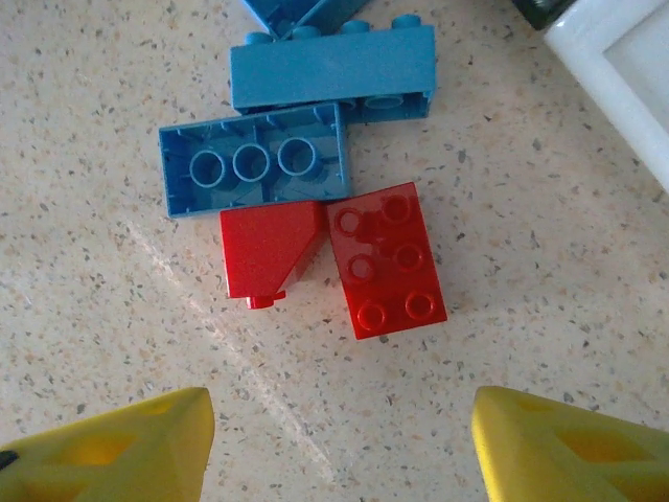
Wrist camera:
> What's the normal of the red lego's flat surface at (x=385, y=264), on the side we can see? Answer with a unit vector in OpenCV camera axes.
(-0.14, 0.03, -0.99)
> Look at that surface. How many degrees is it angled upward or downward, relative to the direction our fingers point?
24° up
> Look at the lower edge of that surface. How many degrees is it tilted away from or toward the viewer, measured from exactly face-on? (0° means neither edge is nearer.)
3° away
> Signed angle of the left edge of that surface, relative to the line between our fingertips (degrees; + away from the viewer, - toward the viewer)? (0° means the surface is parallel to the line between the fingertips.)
7
